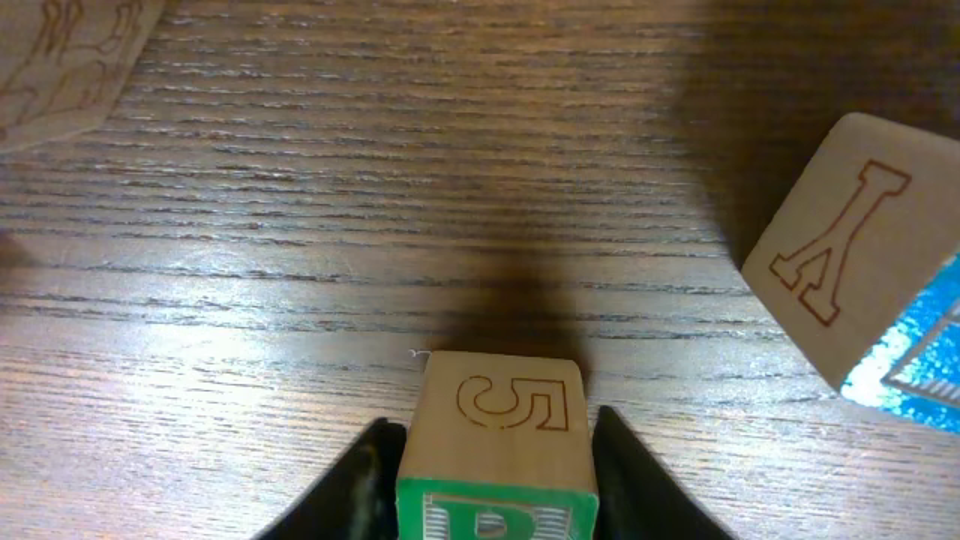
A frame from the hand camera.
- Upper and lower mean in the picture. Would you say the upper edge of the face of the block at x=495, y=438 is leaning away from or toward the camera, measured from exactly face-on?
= Away.
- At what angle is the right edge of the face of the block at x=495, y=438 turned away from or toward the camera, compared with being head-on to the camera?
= 3 degrees away.
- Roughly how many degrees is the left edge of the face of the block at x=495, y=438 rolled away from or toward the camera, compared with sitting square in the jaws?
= 0 degrees.
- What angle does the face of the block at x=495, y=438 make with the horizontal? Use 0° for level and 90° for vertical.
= 86 degrees.
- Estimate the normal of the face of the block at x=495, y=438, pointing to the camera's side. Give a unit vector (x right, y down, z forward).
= x=0.02, y=-0.85, z=-0.52
